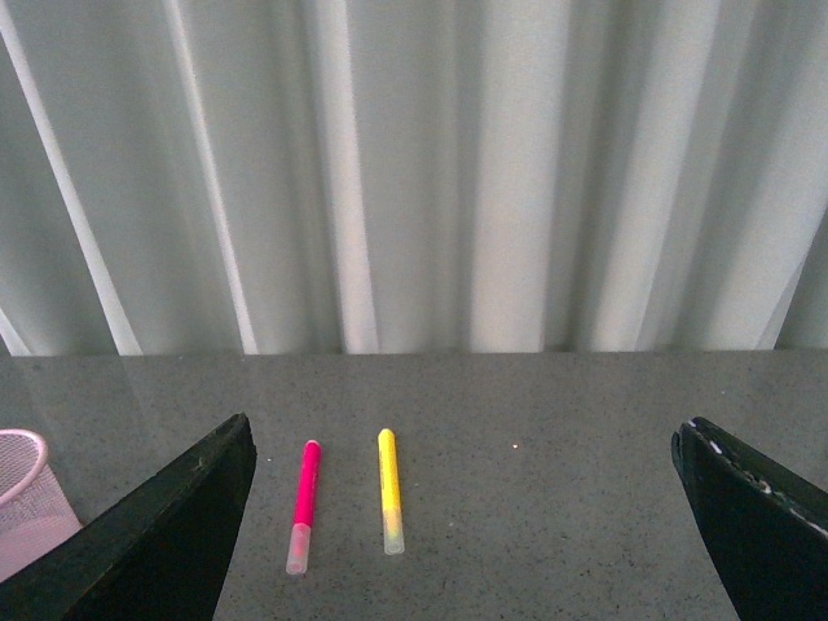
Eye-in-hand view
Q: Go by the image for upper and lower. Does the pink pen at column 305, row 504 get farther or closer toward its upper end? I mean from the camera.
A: farther
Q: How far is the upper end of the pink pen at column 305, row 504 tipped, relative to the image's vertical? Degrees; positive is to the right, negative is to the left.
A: 8
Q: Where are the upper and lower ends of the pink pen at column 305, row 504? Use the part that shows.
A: column 313, row 440 and column 295, row 574
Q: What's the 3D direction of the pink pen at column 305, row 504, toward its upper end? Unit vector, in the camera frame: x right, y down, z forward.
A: x=-0.07, y=-0.50, z=0.86
